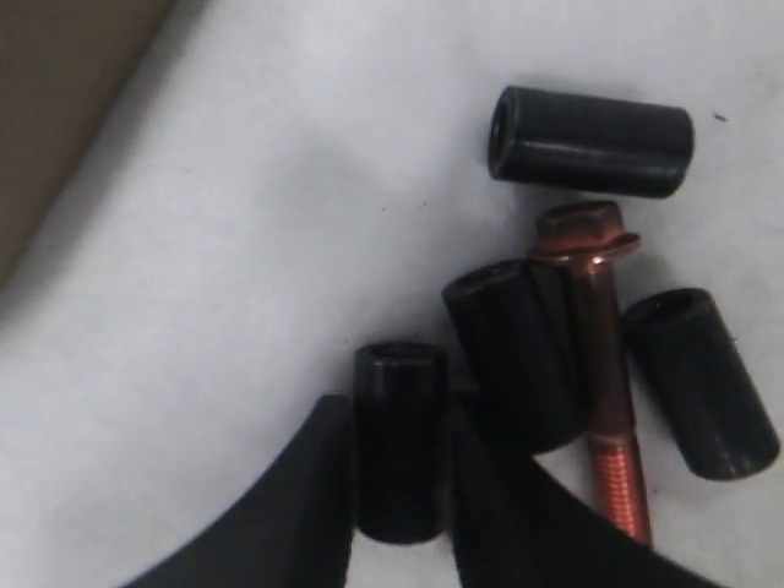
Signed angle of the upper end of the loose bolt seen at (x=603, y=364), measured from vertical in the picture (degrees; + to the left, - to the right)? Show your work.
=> Ends: upper (x=581, y=202); lower (x=628, y=545)
Result: 8
